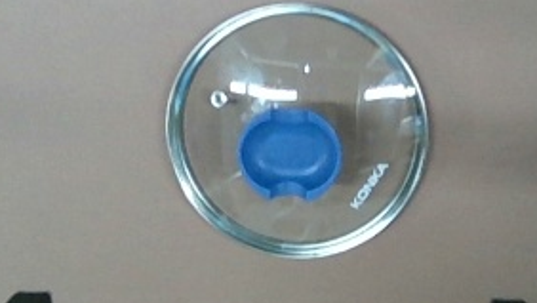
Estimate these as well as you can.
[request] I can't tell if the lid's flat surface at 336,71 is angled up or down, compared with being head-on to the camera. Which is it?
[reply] Down
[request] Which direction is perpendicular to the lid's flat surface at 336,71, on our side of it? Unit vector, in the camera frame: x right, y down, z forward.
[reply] x=-0.14, y=0.28, z=-0.95
